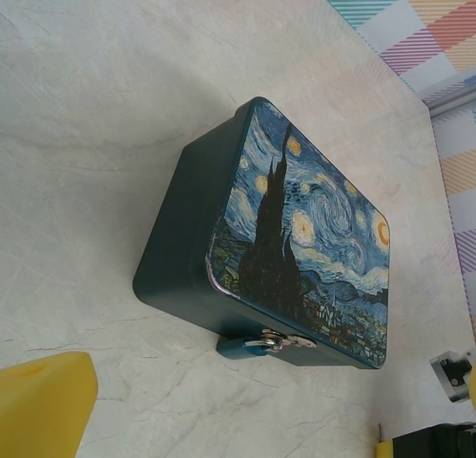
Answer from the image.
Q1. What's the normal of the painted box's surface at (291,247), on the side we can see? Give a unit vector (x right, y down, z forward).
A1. x=0.67, y=-0.22, z=-0.71

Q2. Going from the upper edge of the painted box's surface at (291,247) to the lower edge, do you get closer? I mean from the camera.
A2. yes

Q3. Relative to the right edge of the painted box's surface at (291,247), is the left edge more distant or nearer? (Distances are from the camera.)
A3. nearer

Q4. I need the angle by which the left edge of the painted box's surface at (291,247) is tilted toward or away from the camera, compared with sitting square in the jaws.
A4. toward by 48°

